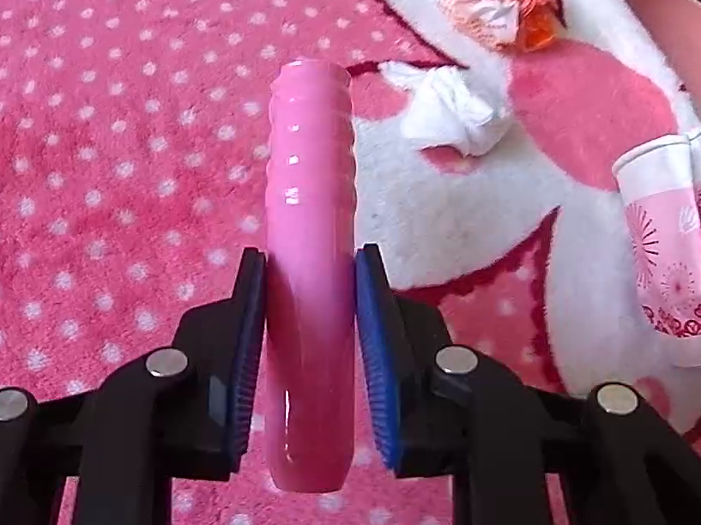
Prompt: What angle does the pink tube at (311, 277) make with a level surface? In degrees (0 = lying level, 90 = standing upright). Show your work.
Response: Ends: upper (312, 59); lower (311, 492)
Axis, lower to upper (right, down, forward): [-0.02, -0.97, 0.24]
Up: [0.21, -0.39, -0.90]
Result: 9°.

